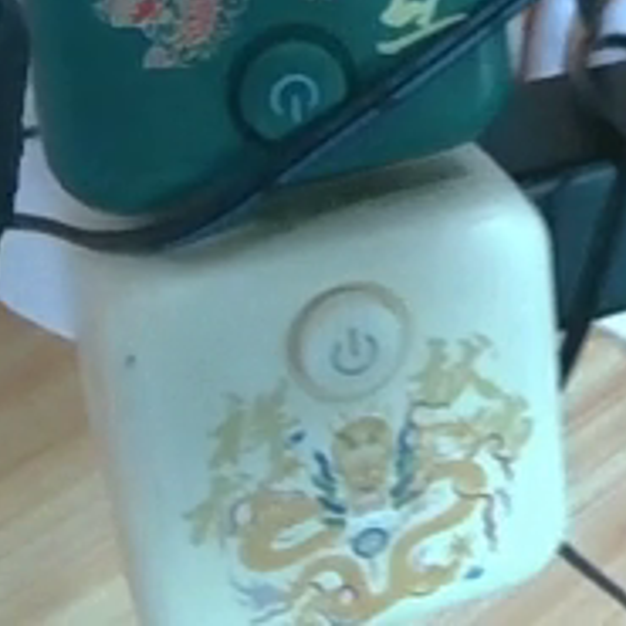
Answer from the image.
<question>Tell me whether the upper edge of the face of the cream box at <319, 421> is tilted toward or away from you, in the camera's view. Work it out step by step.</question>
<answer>Normal (right, down, forward): (0.22, 0.45, -0.87)
Result: Toward.</answer>
